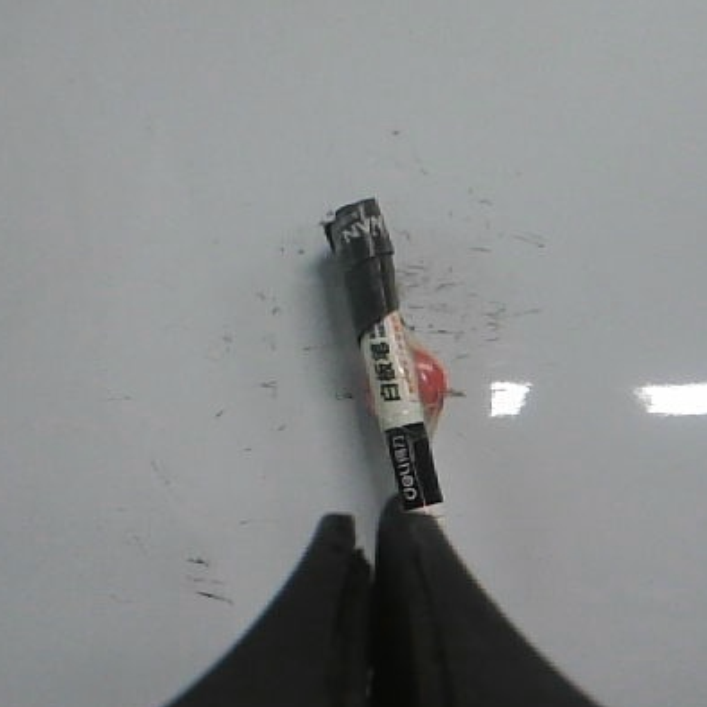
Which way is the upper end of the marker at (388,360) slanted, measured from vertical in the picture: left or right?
Left.
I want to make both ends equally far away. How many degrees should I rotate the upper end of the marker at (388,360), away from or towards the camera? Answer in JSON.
{"turn": "towards", "degrees": 7}
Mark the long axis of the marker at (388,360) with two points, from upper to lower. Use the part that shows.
(350,203) and (426,517)
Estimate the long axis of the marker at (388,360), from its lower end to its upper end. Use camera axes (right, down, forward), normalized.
[-0.23, -0.96, 0.13]
